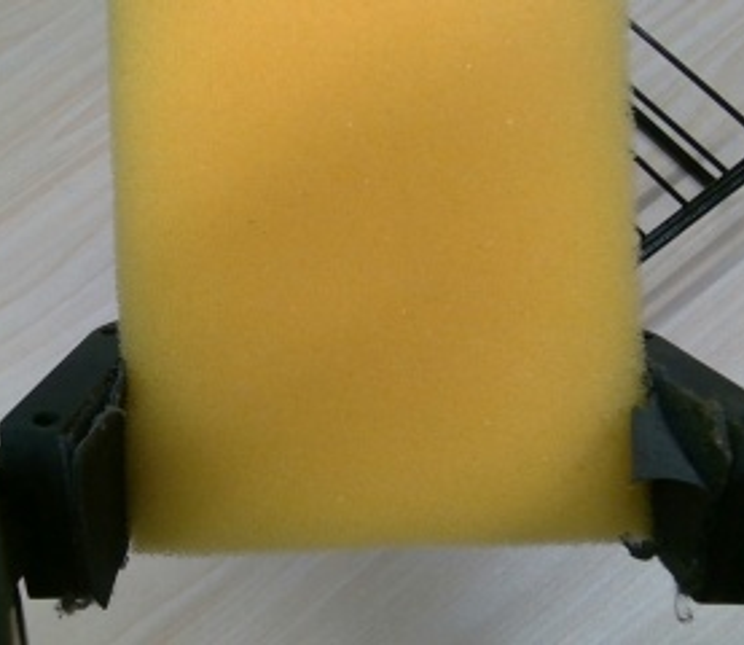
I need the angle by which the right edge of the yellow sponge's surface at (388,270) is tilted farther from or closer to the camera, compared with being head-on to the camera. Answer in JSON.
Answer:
{"direction": "farther", "degrees": 5}
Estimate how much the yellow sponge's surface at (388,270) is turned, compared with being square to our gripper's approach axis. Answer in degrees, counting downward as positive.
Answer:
-20
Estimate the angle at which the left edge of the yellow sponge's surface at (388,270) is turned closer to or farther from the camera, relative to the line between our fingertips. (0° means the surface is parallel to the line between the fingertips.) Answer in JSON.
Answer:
{"direction": "farther", "degrees": 2}
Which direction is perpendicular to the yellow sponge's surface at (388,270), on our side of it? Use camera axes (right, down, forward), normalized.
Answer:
[0.06, -0.03, -1.00]
